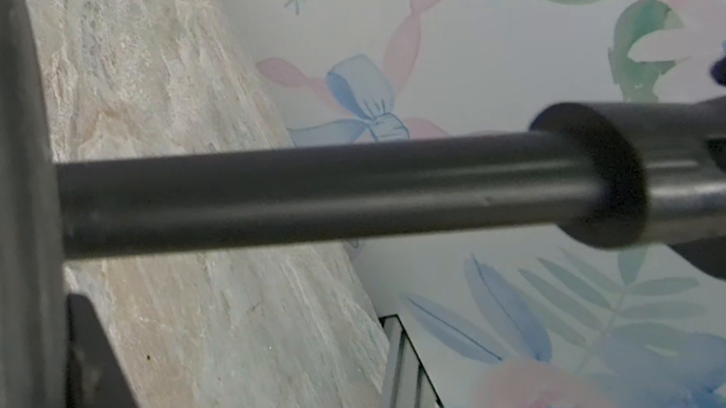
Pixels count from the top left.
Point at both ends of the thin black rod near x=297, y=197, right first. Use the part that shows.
x=606, y=176 and x=60, y=214
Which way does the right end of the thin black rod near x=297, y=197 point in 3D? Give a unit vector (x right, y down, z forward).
x=0.85, y=-0.13, z=0.50
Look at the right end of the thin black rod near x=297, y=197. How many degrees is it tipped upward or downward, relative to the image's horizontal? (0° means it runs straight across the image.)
4 degrees up.
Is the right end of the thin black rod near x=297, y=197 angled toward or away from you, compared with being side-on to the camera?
Away.
